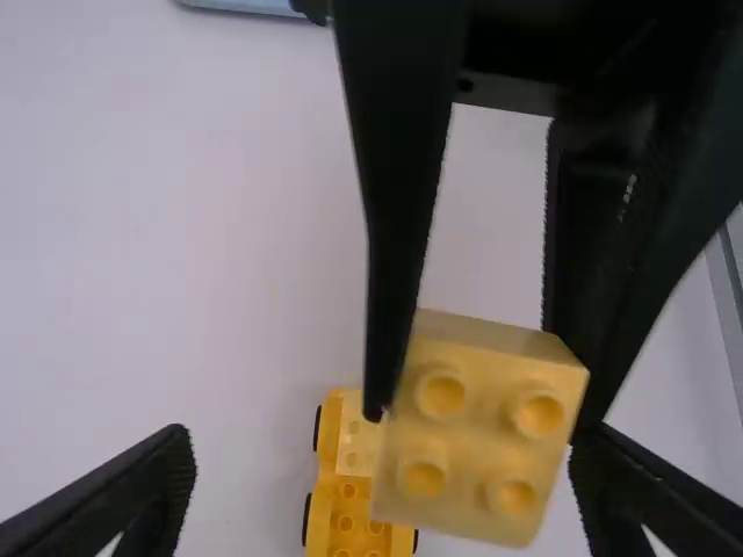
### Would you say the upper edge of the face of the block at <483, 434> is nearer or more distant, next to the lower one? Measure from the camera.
Nearer

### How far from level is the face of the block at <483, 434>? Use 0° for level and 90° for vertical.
32 degrees

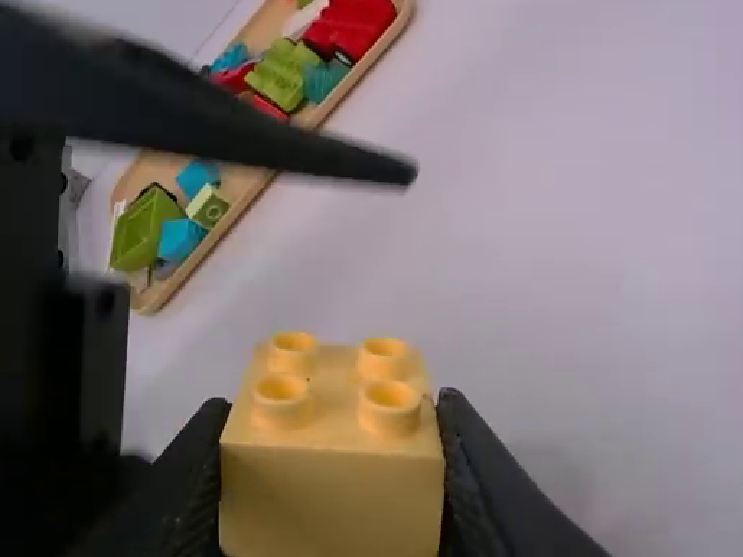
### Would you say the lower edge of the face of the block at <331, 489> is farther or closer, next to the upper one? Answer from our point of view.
Farther

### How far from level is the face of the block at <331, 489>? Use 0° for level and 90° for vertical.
61 degrees

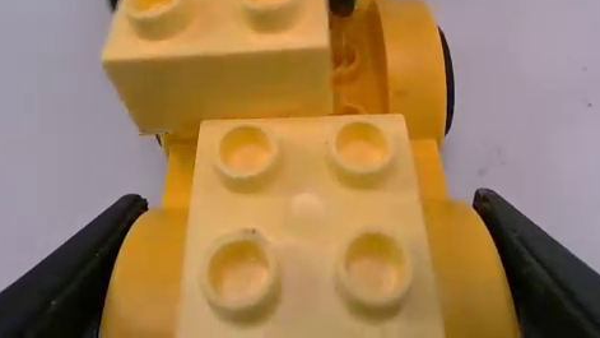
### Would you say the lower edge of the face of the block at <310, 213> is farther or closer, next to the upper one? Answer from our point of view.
Closer

